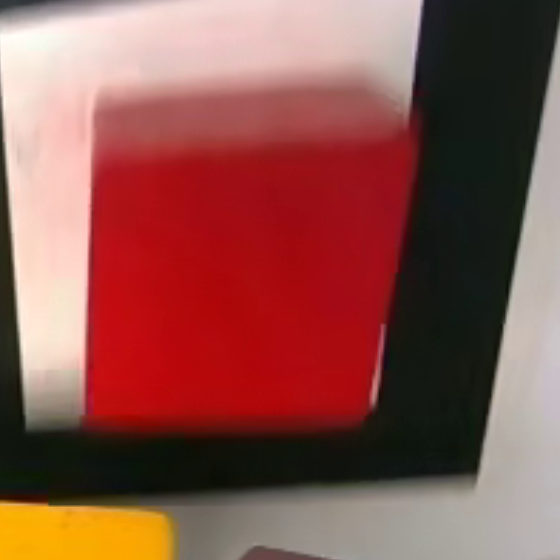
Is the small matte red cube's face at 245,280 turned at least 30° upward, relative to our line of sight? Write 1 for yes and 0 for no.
0

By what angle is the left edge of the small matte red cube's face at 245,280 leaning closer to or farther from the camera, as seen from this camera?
Closer by 7°.

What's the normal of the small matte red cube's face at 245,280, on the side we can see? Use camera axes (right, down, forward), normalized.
(0.14, 0.37, -0.92)

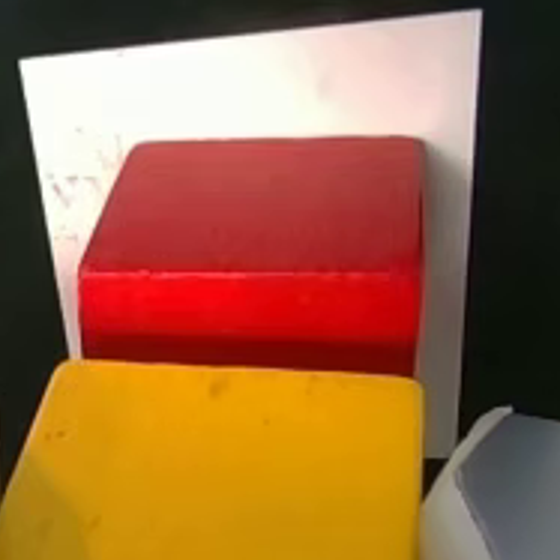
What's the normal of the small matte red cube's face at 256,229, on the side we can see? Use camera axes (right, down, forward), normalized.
(0.00, -0.89, -0.46)

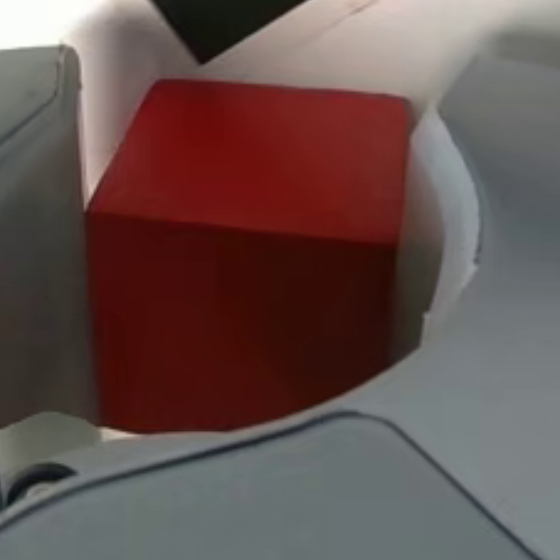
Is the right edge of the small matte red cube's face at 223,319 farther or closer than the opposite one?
Closer.

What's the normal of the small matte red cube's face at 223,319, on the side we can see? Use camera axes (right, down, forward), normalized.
(-0.13, 0.46, -0.88)

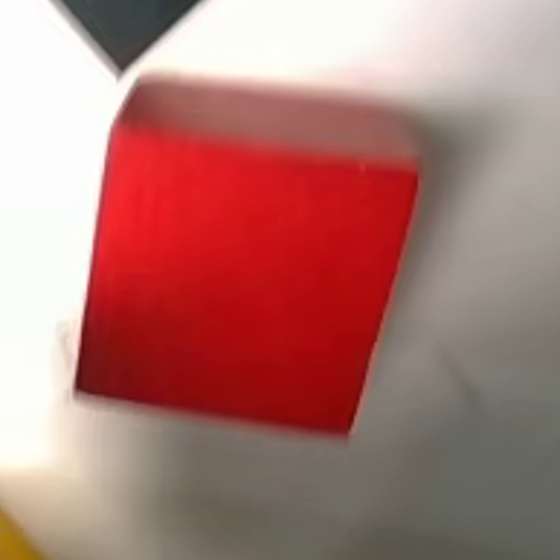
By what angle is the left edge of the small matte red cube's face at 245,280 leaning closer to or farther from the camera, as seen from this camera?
Closer by 1°.

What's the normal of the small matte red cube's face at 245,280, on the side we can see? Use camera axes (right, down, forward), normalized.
(0.04, 0.35, -0.94)

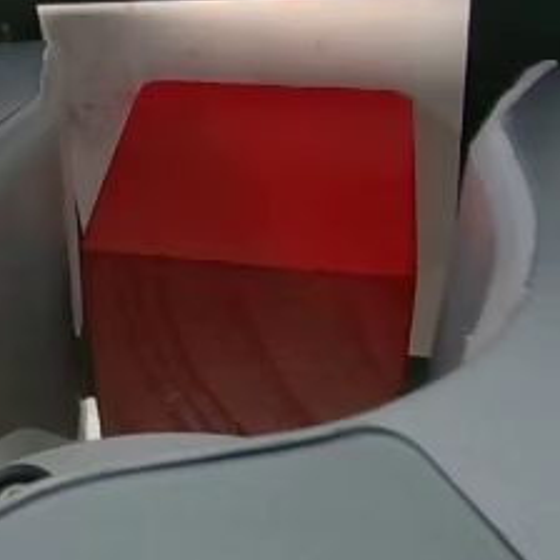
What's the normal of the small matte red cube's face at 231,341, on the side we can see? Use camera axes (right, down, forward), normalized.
(-0.08, 0.55, -0.83)

